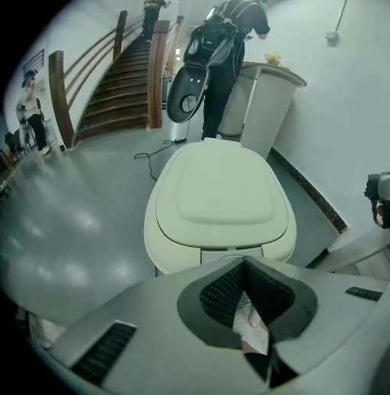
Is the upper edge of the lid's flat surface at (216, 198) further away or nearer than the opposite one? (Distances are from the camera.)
Further away.
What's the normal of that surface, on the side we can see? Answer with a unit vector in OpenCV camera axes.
(-0.06, -0.64, -0.77)
